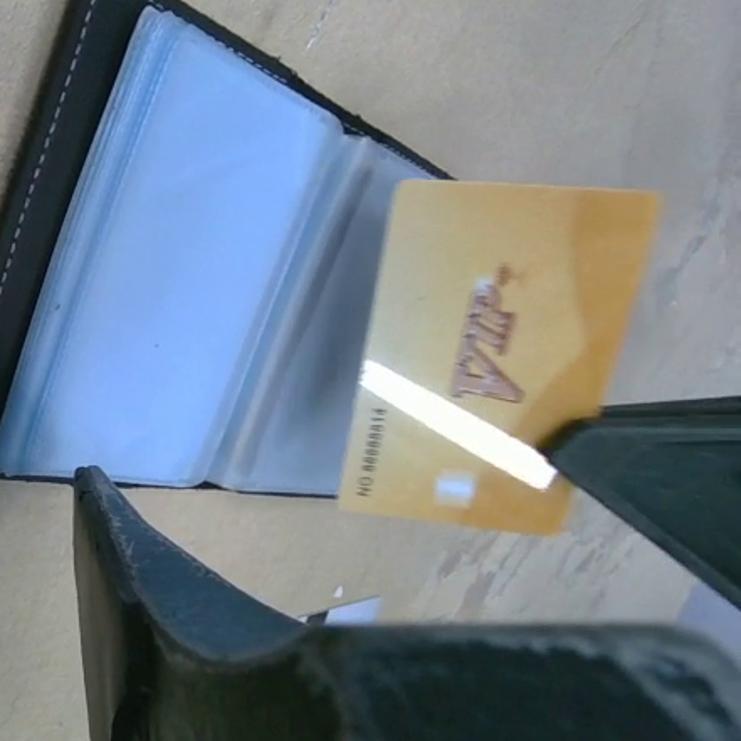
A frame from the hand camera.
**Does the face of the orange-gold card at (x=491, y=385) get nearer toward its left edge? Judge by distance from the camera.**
Yes

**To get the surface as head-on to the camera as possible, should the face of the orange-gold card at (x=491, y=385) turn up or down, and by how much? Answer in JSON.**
{"turn": "up", "degrees": 19}

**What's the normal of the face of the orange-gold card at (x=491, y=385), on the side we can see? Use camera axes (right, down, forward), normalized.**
x=0.22, y=0.29, z=-0.93

